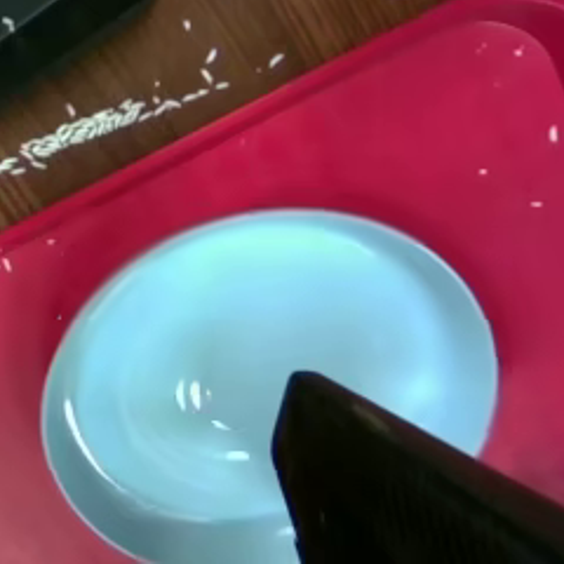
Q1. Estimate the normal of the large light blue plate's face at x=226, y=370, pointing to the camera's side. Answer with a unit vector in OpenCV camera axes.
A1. x=0.39, y=0.44, z=-0.81

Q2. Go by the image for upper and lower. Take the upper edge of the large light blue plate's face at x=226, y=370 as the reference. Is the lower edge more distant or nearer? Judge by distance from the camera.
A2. more distant

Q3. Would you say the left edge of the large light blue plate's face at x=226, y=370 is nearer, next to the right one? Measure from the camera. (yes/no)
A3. yes

